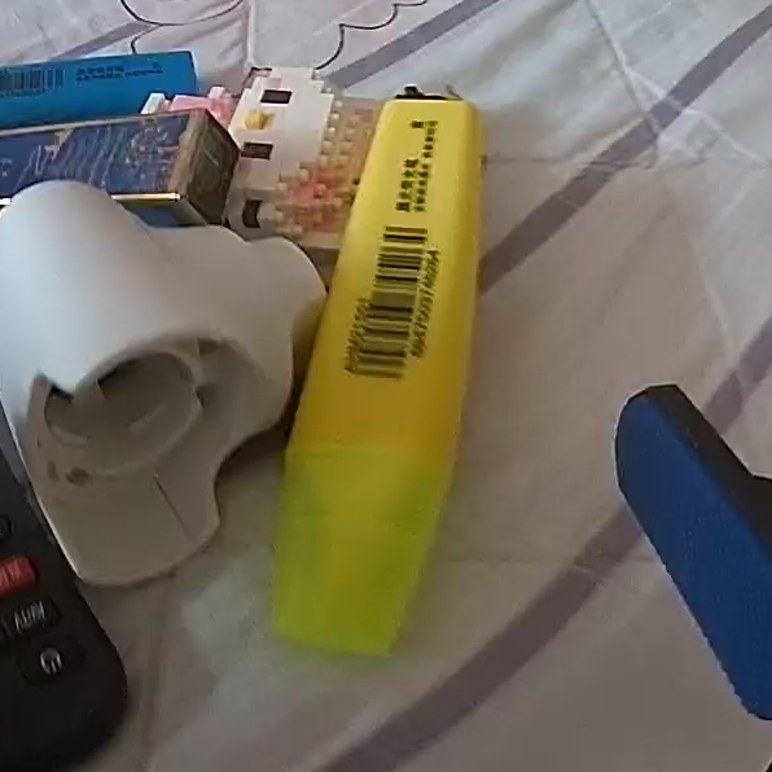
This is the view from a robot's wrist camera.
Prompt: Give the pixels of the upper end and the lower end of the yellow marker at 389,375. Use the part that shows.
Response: 432,92 and 333,654

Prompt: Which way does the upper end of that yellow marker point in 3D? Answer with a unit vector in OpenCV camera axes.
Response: (0.15, -0.90, 0.40)

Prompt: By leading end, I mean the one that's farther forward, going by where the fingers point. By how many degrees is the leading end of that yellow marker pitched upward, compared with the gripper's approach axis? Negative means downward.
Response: 37

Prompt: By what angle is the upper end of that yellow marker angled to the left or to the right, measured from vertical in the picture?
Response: Right by 10 deg

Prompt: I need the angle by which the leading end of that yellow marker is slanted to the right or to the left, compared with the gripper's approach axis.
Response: Right by 16 deg

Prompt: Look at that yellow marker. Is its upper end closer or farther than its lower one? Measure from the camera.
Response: Farther

